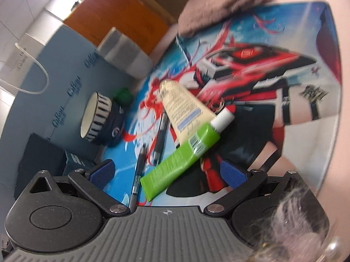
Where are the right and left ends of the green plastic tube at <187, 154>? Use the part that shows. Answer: <229, 111> and <142, 195>
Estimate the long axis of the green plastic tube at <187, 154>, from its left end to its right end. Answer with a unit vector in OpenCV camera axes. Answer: (0.62, -0.69, -0.37)
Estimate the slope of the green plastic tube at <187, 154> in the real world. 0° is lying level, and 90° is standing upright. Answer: 7°
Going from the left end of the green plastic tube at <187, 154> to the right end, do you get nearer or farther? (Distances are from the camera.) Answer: nearer
